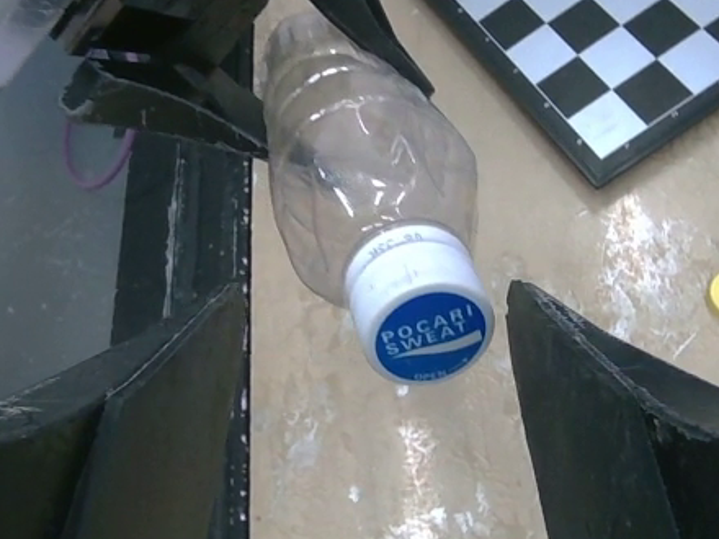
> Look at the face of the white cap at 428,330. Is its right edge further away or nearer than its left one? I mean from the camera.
further away
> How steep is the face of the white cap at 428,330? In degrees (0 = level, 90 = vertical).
55 deg
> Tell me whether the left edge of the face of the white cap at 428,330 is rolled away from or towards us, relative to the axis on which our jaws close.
towards
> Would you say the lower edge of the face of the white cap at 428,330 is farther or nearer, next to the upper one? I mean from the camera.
farther
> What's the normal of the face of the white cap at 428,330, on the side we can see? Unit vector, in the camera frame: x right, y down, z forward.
[0.14, 0.52, -0.85]
